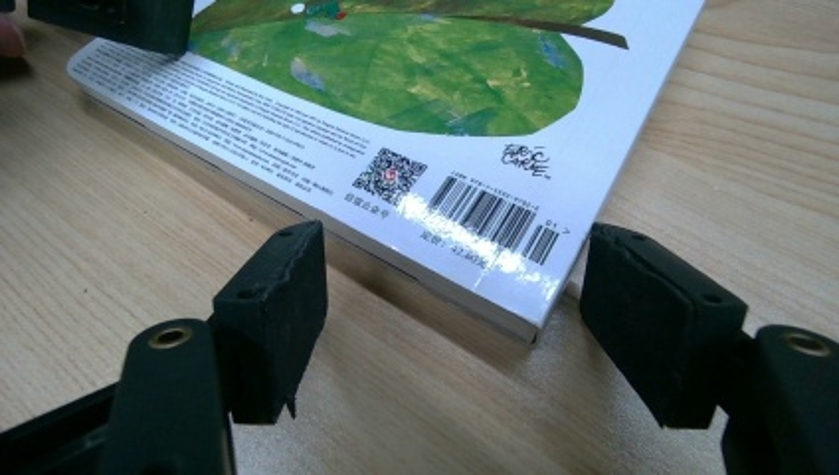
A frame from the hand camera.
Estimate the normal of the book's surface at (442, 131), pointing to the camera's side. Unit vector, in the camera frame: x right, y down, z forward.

[-0.09, -0.46, -0.88]

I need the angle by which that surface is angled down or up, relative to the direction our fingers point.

45° up

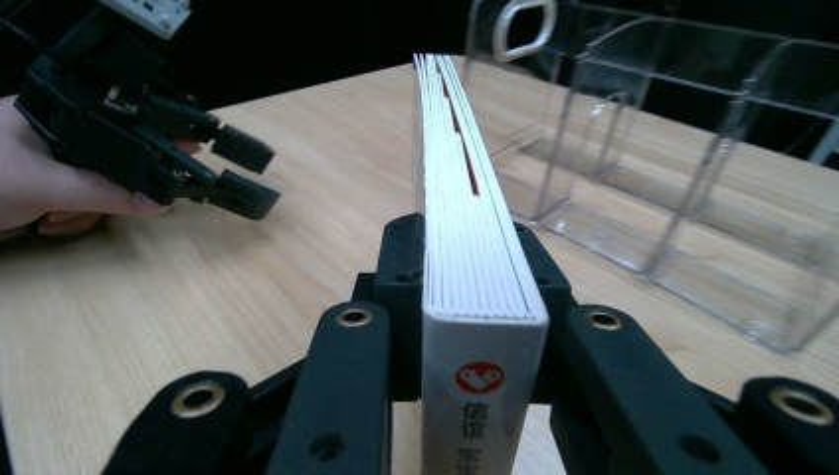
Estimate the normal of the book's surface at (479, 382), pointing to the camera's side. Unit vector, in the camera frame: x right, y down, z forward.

[0.00, 0.51, -0.86]

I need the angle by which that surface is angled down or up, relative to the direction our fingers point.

14° down

